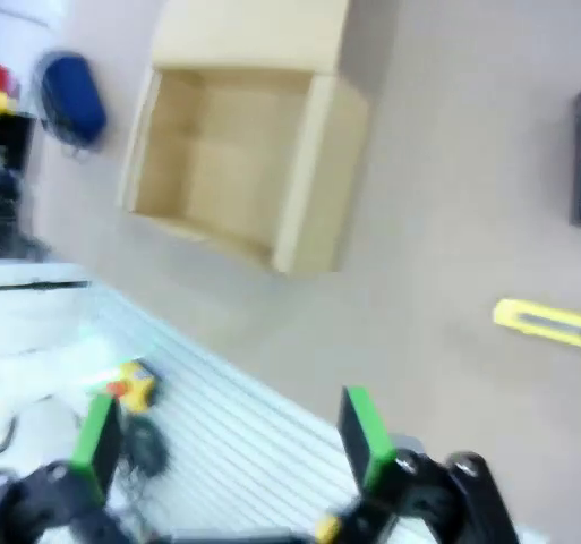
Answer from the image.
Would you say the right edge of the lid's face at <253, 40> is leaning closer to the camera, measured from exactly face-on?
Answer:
Yes
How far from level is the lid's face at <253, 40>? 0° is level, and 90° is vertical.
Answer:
1 degree
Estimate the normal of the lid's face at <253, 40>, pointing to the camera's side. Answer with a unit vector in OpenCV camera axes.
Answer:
[-0.49, 0.05, -0.87]
